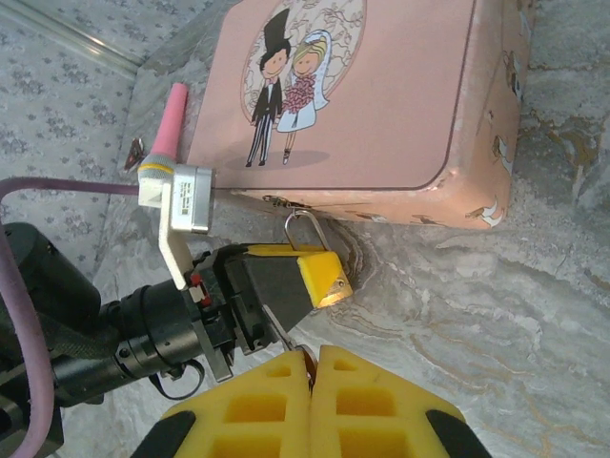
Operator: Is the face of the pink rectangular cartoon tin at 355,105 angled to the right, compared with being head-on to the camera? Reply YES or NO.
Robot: NO
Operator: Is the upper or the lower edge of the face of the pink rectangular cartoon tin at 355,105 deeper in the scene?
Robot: Upper
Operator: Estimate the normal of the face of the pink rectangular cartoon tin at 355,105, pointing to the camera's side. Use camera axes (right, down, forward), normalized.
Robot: x=-0.67, y=-0.21, z=-0.71
